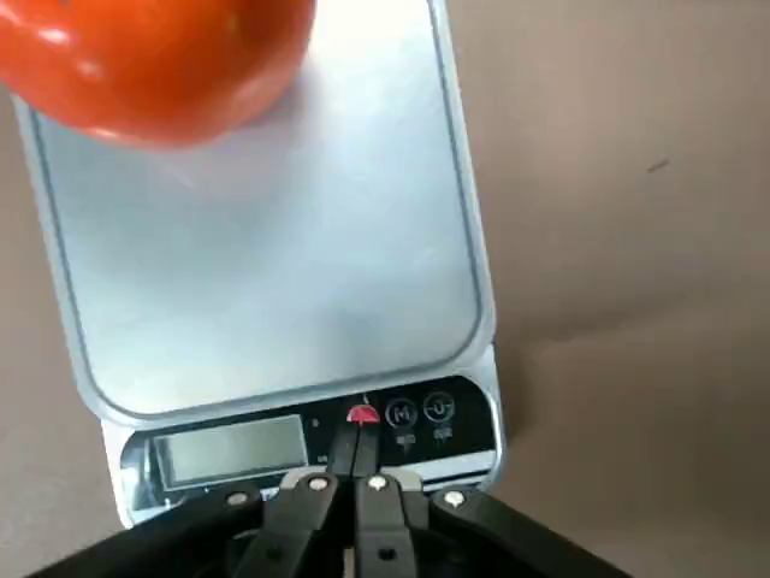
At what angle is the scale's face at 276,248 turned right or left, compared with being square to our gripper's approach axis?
5 degrees right
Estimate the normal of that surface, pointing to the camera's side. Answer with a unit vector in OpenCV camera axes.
(0.06, 0.03, -1.00)
